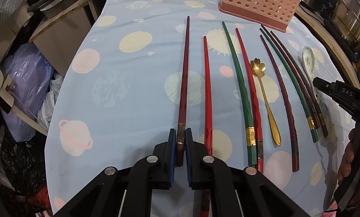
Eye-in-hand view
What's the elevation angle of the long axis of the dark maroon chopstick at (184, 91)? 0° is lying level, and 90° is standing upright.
1°
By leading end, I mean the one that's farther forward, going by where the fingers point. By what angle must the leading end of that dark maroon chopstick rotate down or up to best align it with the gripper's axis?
Turn it down by 45°
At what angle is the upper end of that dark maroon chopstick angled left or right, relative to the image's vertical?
Right by 4°
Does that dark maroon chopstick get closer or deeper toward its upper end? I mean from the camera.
Deeper
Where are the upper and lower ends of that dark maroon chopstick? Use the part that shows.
(188, 16) and (178, 167)
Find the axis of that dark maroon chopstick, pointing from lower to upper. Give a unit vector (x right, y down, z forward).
(0.07, -0.90, 0.42)
